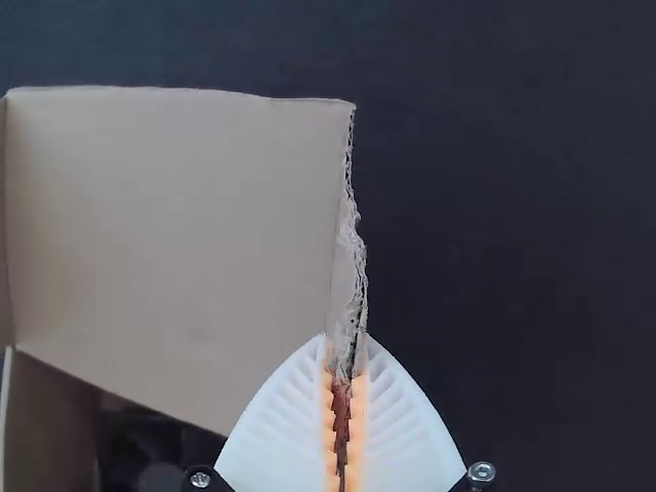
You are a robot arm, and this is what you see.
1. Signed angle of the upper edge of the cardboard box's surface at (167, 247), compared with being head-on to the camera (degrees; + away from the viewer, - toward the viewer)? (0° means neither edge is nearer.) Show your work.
Normal (right, down, forward): [-0.30, 0.20, -0.93]
Result: -14
